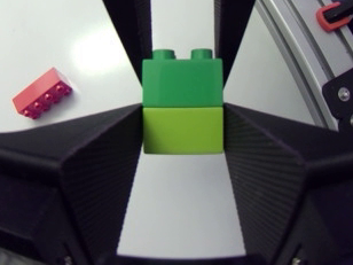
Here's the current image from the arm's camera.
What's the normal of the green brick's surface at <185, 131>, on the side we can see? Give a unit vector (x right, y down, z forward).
[-0.06, 0.33, -0.94]
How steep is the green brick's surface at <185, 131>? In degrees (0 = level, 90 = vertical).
26°
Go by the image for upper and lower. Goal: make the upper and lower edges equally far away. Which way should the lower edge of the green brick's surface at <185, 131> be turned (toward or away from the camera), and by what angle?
turn it 19° toward the camera
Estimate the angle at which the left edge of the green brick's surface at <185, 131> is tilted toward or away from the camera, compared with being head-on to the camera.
2° away from the camera
